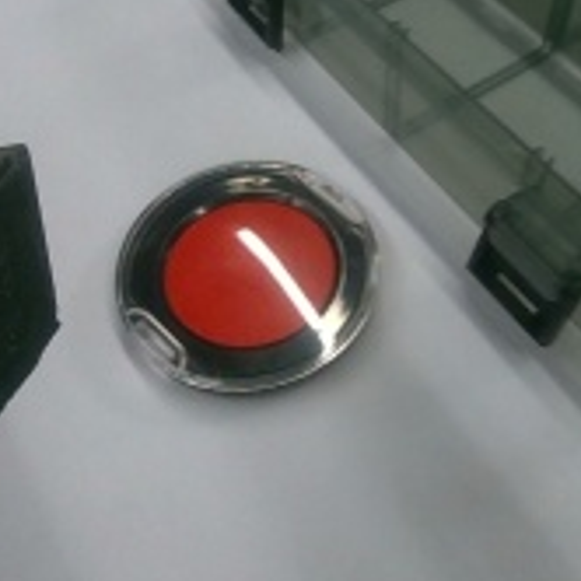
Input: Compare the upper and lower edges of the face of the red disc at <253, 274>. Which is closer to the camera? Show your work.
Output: Normal (right, down, forward): [-0.07, -0.49, -0.87]
Result: lower
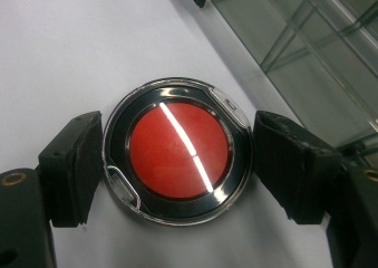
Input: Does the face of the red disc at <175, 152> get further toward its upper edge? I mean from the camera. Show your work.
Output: Normal (right, down, forward): [0.10, -0.27, -0.96]
Result: yes
